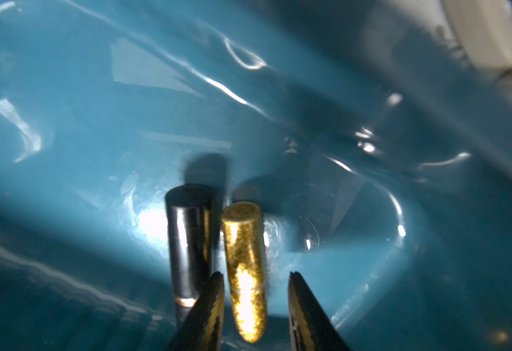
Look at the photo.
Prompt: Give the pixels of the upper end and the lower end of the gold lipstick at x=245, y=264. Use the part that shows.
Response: x=240, y=201 and x=250, y=342

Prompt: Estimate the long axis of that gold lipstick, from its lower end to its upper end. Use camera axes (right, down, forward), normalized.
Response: [-0.05, -0.94, -0.35]

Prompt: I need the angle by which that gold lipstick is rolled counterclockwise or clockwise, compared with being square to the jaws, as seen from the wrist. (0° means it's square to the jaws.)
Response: CCW by 3 deg

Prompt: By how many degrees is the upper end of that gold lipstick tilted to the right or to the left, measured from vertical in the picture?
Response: Left by 4 deg

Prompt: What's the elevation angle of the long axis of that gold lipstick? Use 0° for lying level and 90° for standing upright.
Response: 1 deg

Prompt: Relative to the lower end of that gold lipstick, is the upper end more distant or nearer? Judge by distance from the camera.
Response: Nearer

